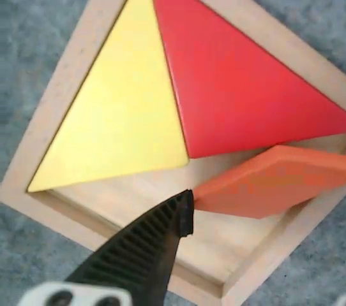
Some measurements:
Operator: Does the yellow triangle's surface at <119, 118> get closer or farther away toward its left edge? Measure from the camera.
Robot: Farther away.
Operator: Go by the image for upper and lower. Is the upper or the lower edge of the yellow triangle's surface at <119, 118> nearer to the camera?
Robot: Upper.
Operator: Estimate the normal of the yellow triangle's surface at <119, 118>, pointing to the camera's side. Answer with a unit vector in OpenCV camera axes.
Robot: x=-0.14, y=0.34, z=-0.93
